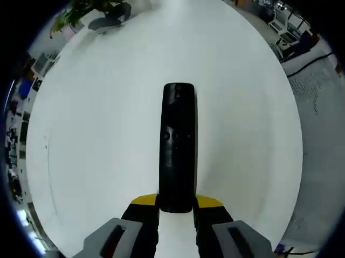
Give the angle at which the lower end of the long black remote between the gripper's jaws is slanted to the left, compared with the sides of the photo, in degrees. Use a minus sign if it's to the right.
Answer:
3
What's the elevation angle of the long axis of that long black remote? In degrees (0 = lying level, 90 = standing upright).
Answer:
3°.
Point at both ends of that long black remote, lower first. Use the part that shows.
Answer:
x=173, y=212 and x=181, y=82
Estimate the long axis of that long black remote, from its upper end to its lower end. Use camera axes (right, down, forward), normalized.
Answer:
[-0.07, 0.97, -0.25]
